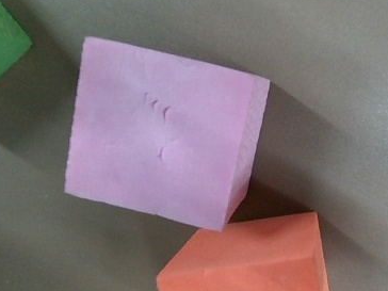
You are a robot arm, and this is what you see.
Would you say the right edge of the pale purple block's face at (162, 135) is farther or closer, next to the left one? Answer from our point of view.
closer
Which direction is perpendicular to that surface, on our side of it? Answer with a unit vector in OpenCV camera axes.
(-0.28, 0.11, -0.96)
